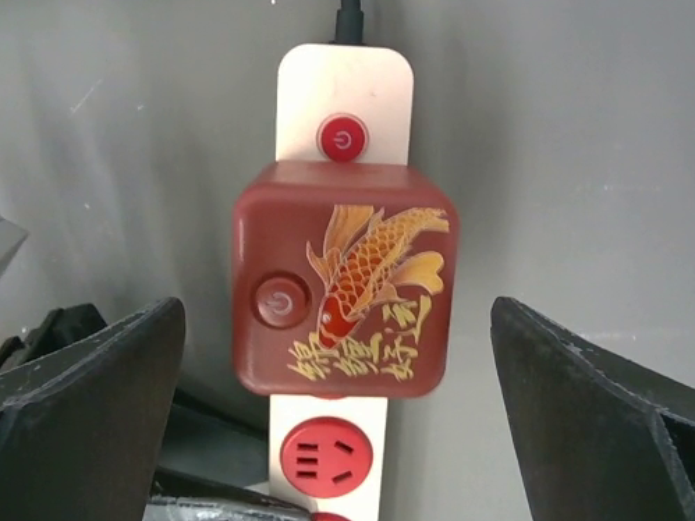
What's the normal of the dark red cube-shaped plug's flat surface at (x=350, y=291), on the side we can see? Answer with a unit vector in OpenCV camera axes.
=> [-0.07, 0.21, -0.98]
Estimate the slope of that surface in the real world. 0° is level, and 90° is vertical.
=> 10 degrees
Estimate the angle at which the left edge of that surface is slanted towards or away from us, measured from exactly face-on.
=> Away by 4 degrees
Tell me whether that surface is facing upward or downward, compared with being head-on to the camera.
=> Down
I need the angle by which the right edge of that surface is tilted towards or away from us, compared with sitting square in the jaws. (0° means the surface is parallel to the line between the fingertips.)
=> Towards by 4 degrees
